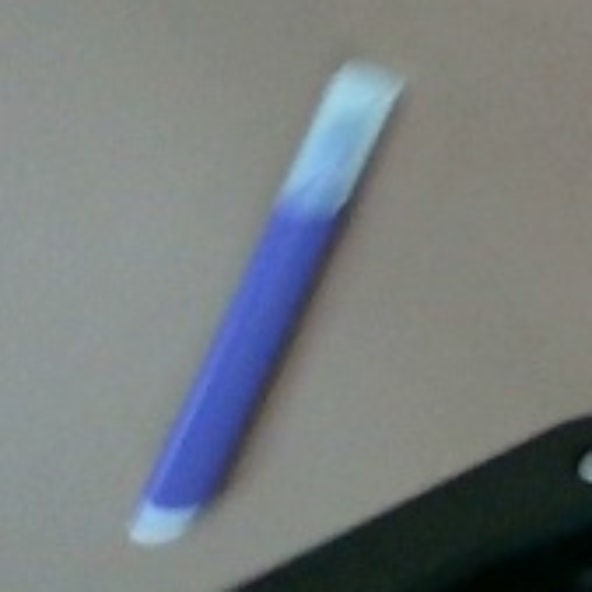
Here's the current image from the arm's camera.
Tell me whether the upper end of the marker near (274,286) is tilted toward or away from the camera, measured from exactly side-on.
toward the camera
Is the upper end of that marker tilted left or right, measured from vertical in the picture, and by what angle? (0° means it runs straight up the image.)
24° right
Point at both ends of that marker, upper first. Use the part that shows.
(372,64) and (157,545)
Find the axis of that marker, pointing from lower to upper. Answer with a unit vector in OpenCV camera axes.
x=0.27, y=-0.82, z=-0.51
